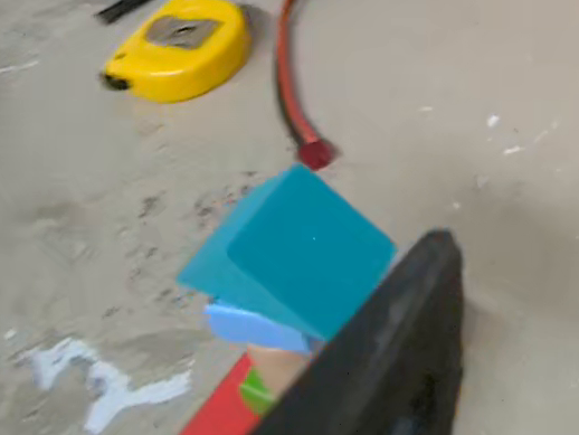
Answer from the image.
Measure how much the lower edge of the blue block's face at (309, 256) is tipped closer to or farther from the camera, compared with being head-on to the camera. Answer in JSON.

{"direction": "closer", "degrees": 6}

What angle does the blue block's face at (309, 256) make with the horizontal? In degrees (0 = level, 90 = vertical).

47 degrees

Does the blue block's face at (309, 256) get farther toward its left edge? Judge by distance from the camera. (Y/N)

N

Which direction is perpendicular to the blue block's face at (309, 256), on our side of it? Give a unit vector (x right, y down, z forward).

(0.37, -0.13, -0.92)

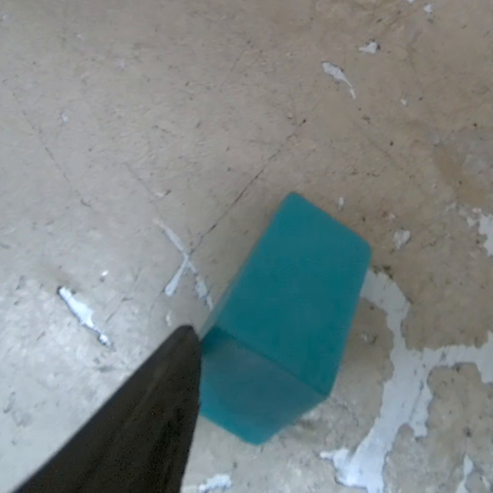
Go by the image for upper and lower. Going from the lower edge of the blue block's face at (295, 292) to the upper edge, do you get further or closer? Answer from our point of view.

Further

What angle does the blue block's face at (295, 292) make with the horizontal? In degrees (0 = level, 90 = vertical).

39 degrees

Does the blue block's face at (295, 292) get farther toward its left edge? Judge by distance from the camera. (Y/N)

N

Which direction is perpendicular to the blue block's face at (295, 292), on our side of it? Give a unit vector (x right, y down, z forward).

(0.28, -0.37, -0.89)

